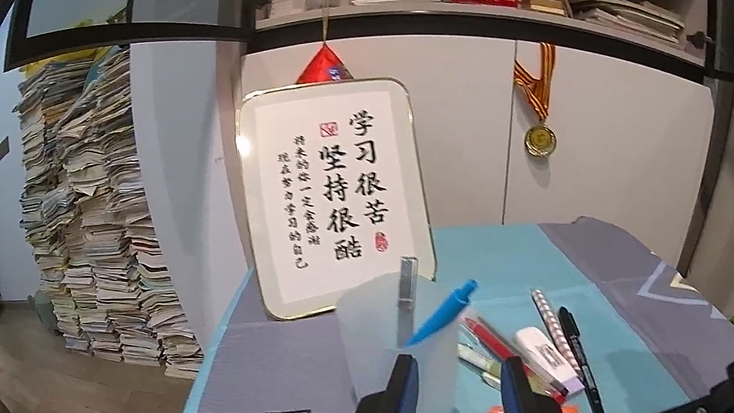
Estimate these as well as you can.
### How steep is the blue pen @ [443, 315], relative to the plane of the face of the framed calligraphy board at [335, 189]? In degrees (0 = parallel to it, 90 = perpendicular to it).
37°.

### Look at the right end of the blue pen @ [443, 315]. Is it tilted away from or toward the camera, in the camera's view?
Toward.

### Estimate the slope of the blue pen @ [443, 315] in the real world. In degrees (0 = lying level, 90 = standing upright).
52°.

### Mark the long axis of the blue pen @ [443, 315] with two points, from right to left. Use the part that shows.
[476, 283] and [409, 347]

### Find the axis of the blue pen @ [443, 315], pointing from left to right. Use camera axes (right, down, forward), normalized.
x=0.54, y=-0.73, z=-0.43

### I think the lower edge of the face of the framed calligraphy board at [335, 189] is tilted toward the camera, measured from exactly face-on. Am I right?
Yep.

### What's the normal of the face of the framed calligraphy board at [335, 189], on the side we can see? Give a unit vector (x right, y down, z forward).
x=0.18, y=-0.11, z=-0.98

